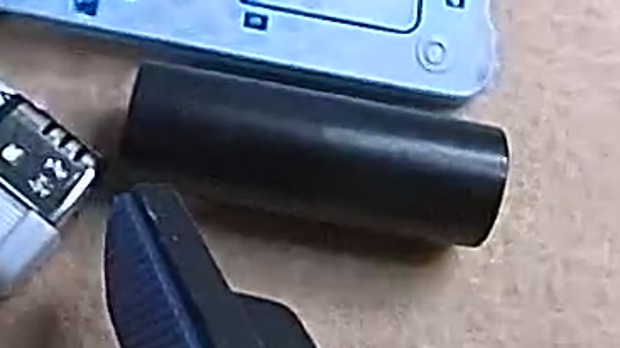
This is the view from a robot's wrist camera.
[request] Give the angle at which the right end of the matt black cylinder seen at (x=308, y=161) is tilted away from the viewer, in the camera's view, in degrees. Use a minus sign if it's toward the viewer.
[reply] 7
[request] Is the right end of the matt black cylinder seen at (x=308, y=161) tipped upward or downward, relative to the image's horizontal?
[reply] Downward
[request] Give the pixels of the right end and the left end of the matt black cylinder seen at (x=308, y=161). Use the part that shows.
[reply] (x=504, y=204) and (x=111, y=114)
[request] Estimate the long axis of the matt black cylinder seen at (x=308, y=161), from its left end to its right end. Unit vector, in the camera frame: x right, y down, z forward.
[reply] (0.96, 0.23, 0.13)
